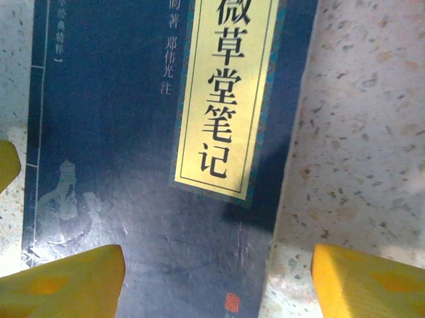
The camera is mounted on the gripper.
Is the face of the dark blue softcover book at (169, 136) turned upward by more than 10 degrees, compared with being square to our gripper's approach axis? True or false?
True.

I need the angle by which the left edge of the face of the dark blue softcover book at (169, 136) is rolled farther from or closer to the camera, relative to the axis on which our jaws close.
19 degrees farther.

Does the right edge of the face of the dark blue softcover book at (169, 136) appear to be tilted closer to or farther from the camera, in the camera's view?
Closer.

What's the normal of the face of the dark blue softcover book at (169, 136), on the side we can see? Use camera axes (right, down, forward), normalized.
[-0.35, 0.12, -0.93]

